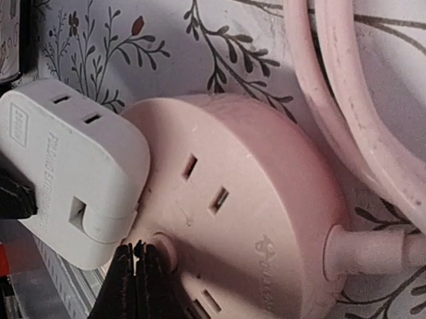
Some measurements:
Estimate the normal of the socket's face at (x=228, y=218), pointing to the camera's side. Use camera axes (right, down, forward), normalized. [-0.64, 0.16, -0.75]
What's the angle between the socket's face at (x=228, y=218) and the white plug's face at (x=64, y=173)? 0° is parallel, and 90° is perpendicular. 26 deg.
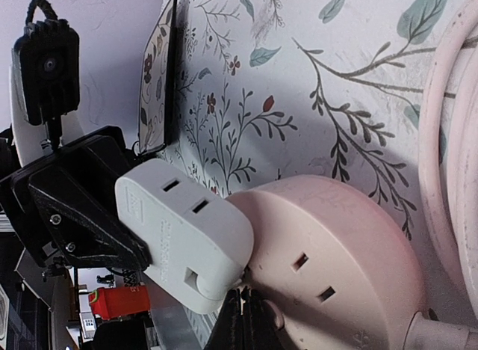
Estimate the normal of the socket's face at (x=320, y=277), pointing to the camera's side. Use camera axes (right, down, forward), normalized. [-0.79, 0.15, -0.60]
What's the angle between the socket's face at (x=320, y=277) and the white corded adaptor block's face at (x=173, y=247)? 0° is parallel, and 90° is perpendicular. 26 deg.
